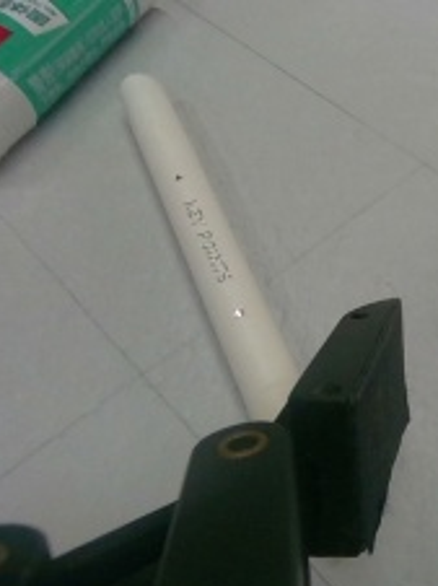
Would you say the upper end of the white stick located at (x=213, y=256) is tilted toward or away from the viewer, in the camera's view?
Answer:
Away.
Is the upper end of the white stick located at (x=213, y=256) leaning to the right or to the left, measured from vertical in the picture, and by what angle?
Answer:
Left by 24 degrees.
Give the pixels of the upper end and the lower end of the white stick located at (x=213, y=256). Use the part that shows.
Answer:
(x=132, y=74) and (x=283, y=414)
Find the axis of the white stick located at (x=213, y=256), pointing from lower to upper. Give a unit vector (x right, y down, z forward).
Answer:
[-0.28, -0.72, 0.64]
